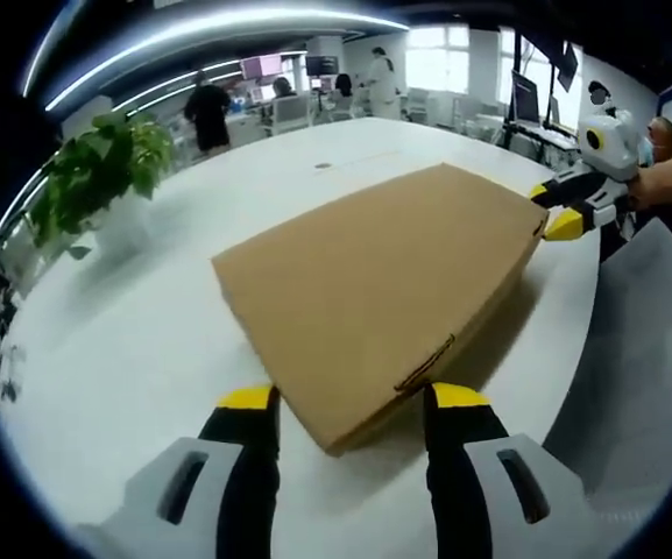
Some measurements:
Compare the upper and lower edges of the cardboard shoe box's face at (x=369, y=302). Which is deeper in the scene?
upper

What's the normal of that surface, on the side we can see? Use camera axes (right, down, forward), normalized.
x=-0.11, y=-0.70, z=-0.71

